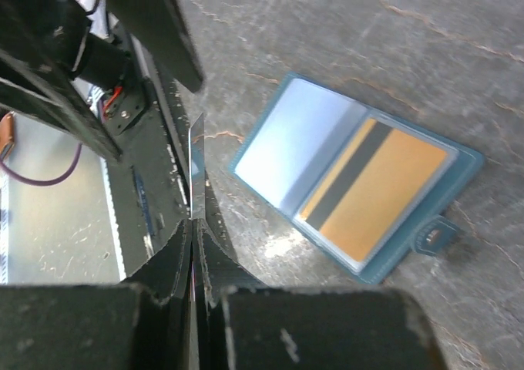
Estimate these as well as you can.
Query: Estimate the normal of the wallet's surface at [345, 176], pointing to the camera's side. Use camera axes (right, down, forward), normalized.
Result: [-0.51, -0.19, -0.84]
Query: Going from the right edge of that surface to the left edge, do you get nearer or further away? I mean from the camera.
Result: further away
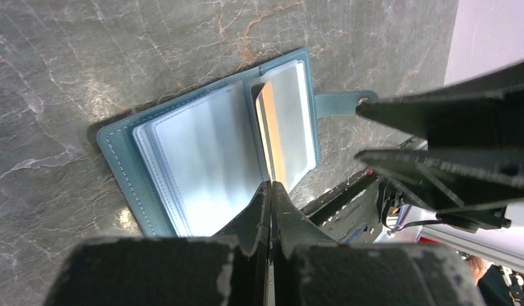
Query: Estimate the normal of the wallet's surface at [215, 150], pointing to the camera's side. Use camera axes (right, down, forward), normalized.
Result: [0.72, 0.19, -0.67]
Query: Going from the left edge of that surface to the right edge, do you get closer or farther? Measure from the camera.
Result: farther
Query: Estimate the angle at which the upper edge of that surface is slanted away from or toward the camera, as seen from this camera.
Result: 14° toward
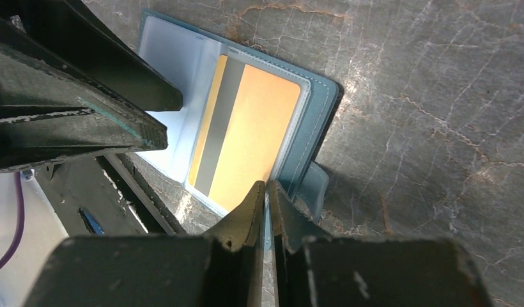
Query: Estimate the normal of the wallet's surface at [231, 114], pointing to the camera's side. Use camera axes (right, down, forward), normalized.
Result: [-0.54, 0.10, -0.83]
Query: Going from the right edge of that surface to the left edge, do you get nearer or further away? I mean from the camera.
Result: further away
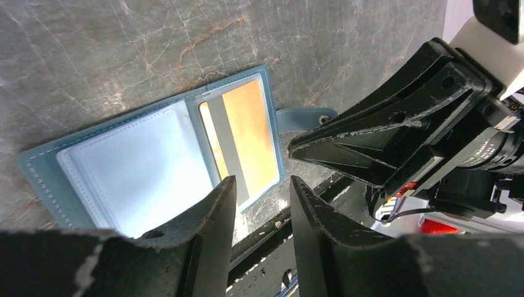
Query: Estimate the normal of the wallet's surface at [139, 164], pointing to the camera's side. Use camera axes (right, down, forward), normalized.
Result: [0.65, 0.18, -0.74]
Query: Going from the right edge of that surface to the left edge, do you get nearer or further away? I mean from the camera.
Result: nearer
